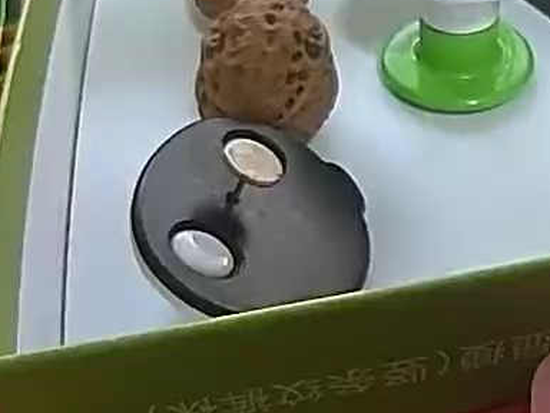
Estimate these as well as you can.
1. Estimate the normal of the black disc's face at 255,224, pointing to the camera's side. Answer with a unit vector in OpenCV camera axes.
(0.34, -0.67, -0.66)
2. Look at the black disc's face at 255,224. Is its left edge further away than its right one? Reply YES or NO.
NO
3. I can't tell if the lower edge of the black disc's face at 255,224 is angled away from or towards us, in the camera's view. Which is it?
Towards
